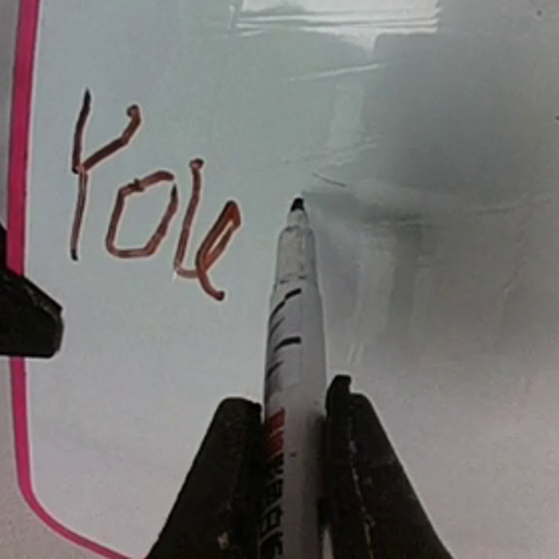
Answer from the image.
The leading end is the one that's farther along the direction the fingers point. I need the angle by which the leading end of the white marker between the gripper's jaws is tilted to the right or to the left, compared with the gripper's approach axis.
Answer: Right by 1°
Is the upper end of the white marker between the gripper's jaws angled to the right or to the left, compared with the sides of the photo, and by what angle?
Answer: Right by 1°
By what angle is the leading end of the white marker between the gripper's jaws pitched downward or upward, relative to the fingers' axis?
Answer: Down by 16°
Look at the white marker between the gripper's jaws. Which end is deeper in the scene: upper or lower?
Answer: Upper
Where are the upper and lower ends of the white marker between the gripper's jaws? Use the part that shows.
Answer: (298, 199) and (289, 558)
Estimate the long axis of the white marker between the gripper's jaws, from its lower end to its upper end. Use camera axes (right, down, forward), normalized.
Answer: x=0.03, y=-0.45, z=0.89
